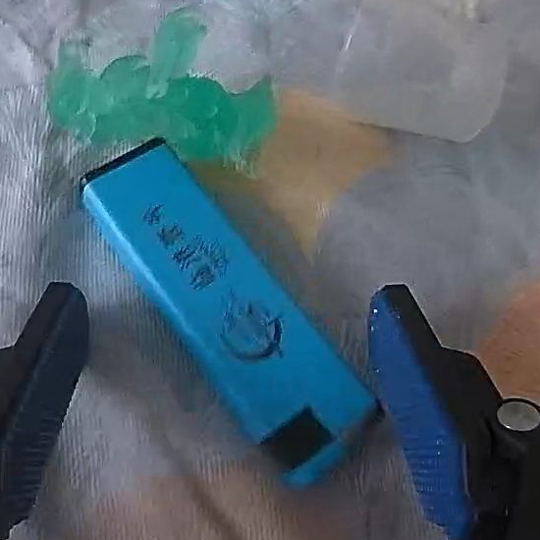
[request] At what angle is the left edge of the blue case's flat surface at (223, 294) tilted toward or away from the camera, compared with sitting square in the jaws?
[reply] Toward by 5 deg
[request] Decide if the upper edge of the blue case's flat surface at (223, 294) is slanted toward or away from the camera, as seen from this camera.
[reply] Away
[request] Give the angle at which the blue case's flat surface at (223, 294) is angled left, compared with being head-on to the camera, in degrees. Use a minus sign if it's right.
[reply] -7
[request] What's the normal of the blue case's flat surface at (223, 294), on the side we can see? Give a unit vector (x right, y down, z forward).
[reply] [0.18, -0.39, -0.90]
